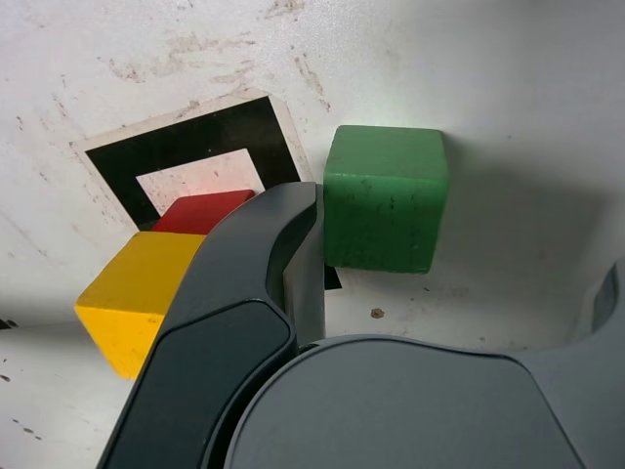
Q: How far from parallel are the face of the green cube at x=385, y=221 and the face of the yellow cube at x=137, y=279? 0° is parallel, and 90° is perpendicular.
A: 87 deg
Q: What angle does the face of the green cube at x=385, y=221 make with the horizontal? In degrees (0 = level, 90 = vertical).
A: 3 deg
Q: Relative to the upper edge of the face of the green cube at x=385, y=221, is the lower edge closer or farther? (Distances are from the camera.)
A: farther
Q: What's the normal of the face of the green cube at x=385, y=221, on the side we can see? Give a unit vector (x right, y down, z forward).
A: (-0.13, 0.60, -0.79)
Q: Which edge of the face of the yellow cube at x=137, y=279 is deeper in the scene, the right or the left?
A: left
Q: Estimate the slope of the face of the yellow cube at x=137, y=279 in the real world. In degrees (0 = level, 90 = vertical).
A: 88 deg
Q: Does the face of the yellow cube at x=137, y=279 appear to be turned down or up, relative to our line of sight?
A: up
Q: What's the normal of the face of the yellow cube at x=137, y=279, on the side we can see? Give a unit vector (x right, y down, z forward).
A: (-0.09, -0.77, -0.64)
